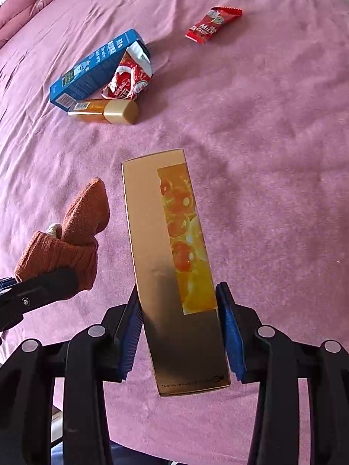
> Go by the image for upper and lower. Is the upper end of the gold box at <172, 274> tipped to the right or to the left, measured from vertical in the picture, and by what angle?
11° left
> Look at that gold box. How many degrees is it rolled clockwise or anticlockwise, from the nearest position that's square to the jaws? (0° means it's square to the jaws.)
13° anticlockwise
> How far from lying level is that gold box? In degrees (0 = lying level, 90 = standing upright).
4°
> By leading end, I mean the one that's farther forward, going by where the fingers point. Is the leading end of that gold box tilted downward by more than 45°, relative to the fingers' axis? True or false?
false
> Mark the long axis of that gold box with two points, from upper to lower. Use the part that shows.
<151, 153> and <197, 393>
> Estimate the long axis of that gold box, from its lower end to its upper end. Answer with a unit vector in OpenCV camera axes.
[-0.19, -0.96, 0.23]
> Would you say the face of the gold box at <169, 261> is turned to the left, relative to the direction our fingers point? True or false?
true
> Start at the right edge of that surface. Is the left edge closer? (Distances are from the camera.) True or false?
false
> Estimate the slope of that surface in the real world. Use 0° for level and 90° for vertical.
13°
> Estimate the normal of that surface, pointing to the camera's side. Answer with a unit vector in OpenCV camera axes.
[-0.17, -0.21, -0.96]
